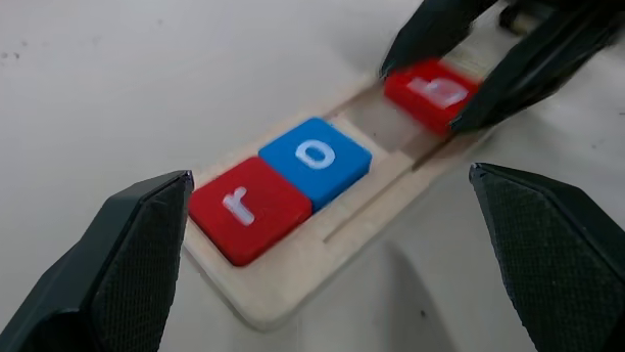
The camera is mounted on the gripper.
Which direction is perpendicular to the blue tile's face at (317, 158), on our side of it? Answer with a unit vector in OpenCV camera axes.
(0.03, -0.64, -0.77)
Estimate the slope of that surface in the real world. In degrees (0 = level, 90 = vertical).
2°
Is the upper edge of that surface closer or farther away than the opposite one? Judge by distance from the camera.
Farther away
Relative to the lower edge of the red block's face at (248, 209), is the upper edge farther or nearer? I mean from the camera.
Farther
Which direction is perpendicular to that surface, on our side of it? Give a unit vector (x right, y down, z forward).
(0.02, -0.62, -0.78)
